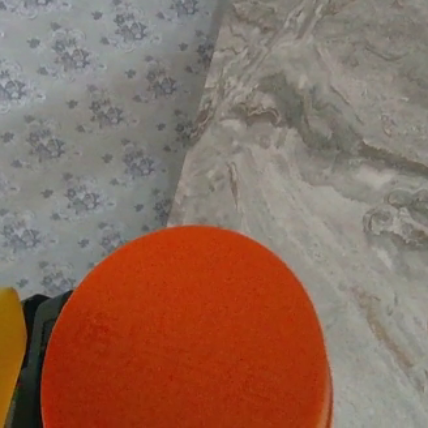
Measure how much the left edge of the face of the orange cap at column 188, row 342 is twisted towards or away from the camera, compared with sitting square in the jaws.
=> 3 degrees away.
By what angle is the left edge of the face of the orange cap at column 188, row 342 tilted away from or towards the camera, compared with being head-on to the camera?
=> 8 degrees away.
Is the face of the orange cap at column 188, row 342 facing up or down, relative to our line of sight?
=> Up.
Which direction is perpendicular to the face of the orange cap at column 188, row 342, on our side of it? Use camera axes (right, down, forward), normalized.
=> x=-0.09, y=-0.43, z=-0.90
